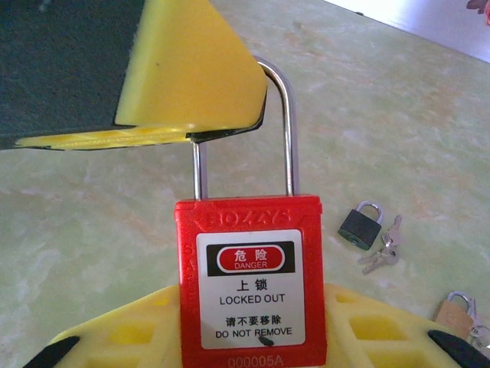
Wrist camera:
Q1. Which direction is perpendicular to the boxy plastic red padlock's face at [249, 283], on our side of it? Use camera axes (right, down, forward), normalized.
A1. (0.05, -0.02, -1.00)

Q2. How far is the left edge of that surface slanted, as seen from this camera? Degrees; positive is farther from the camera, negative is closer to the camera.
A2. -4

